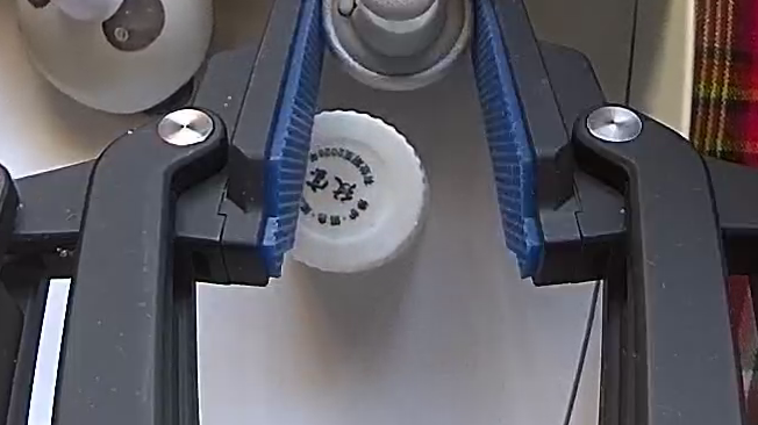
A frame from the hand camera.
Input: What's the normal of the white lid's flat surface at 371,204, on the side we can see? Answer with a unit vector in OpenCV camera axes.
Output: [-0.14, 0.01, -0.99]
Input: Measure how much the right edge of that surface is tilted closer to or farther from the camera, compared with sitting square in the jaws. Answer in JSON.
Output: {"direction": "closer", "degrees": 7}
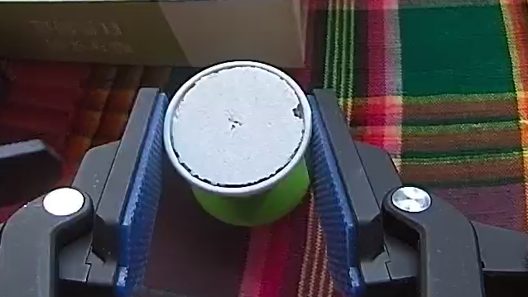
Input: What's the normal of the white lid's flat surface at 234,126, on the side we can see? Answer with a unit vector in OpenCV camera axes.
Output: [-0.11, -0.37, -0.92]
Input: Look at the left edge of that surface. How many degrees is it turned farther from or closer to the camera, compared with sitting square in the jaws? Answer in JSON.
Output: {"direction": "farther", "degrees": 9}
